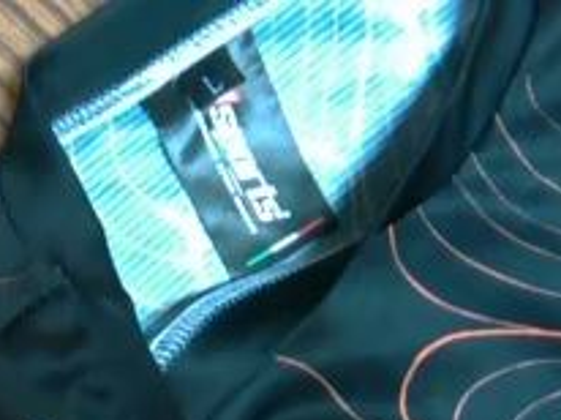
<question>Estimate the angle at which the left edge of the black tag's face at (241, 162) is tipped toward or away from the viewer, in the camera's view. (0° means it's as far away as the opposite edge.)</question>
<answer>toward by 23°</answer>
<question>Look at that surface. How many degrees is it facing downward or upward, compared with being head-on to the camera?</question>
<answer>up by 11°</answer>
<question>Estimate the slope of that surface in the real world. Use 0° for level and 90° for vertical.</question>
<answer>2°</answer>
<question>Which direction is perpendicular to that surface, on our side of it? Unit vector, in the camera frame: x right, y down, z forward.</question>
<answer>(0.42, -0.13, -0.90)</answer>
